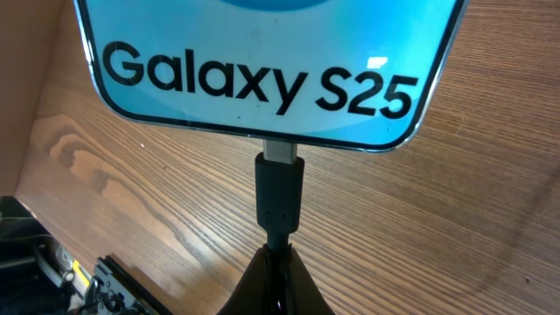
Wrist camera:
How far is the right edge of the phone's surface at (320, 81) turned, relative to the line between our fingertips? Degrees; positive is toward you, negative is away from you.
6

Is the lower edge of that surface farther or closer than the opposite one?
Farther

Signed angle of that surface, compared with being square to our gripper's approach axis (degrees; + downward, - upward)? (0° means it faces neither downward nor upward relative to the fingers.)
2

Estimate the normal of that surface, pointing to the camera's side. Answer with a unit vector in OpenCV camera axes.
x=-0.10, y=0.45, z=-0.89

